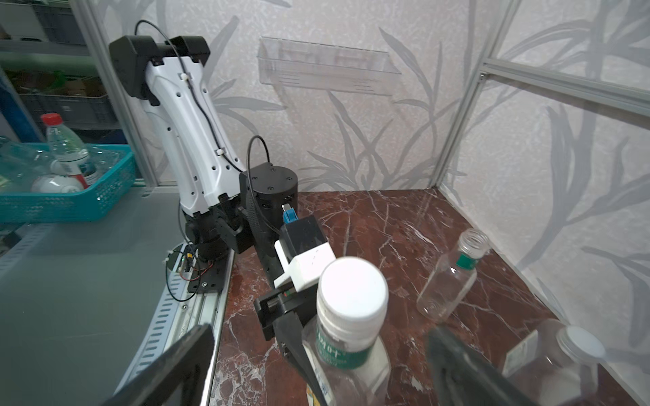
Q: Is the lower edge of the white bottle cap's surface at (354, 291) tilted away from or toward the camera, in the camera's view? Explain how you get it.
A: Normal (right, down, forward): (0.02, -0.71, -0.70)
Result: Toward.
